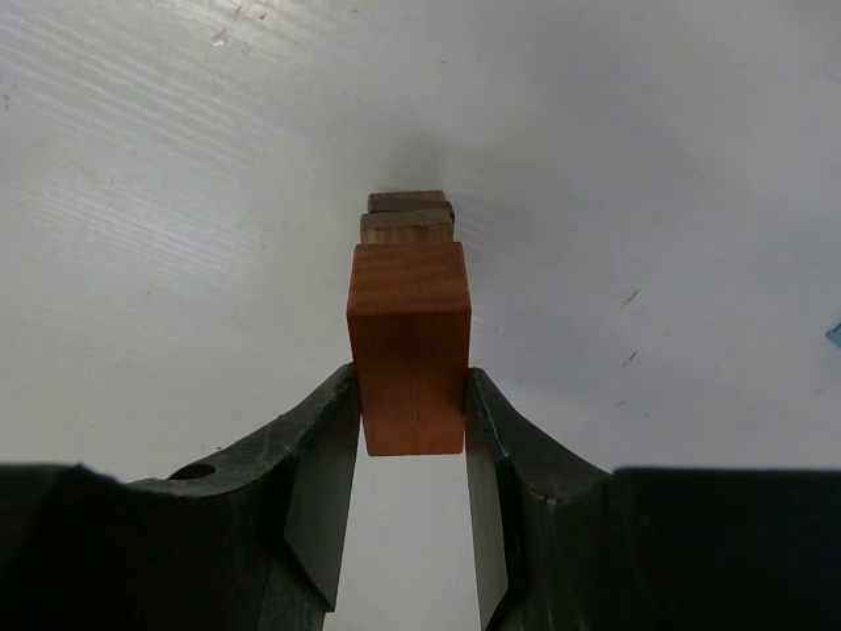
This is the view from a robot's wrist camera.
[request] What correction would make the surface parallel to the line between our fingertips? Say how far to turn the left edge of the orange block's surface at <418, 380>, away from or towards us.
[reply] turn it away from us by 3 degrees
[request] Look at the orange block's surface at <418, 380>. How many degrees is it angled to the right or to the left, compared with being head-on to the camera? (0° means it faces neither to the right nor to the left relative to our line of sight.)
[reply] right by 2 degrees
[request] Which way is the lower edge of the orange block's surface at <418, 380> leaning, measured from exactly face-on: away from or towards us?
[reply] away
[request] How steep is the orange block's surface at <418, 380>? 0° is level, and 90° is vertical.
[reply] 8 degrees
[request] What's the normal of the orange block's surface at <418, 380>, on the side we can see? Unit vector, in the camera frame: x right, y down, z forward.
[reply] [0.03, 0.63, -0.78]
